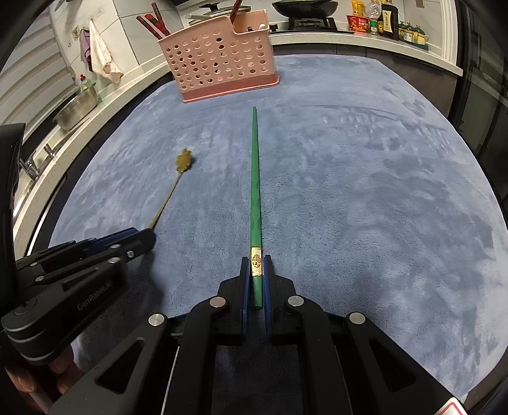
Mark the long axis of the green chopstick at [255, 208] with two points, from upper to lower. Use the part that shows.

[254, 107] and [256, 309]

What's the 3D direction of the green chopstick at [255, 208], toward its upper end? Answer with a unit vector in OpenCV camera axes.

x=0.00, y=-0.80, z=0.60

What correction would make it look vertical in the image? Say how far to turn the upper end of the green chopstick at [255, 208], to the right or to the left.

turn it right by 1 deg

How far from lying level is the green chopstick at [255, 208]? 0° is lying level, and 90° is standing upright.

2 deg

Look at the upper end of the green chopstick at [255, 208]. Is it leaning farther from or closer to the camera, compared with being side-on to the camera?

farther

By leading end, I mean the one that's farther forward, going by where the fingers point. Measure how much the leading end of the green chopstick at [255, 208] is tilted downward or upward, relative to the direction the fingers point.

up by 40 deg

